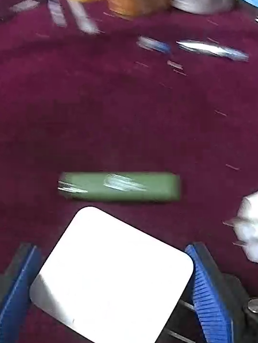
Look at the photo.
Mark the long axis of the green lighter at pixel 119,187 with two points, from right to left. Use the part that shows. 180,189 and 58,184
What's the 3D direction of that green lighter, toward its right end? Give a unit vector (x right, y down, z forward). [0.98, 0.03, -0.20]
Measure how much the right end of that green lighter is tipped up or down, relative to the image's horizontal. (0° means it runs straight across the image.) 2 degrees down
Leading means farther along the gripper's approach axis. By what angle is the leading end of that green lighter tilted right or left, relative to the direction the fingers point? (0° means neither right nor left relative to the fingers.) 75 degrees left
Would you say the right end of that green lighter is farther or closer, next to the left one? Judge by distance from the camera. closer
